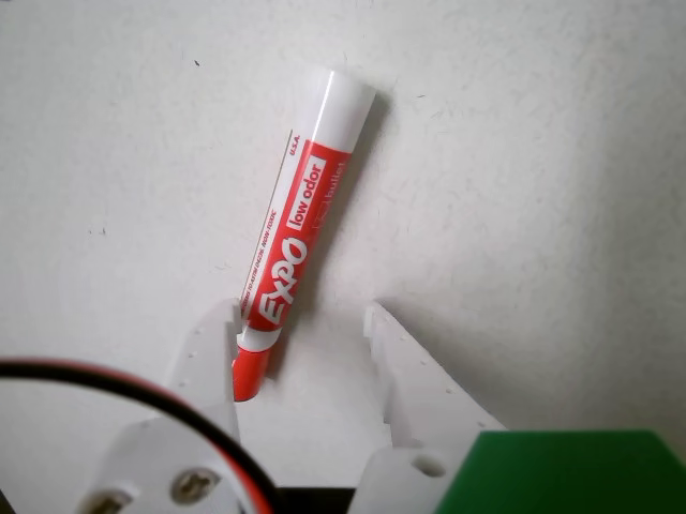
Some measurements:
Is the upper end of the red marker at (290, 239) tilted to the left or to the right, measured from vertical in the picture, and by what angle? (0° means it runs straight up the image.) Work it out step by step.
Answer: Ends: upper (344, 75); lower (236, 399)
Result: right by 18°
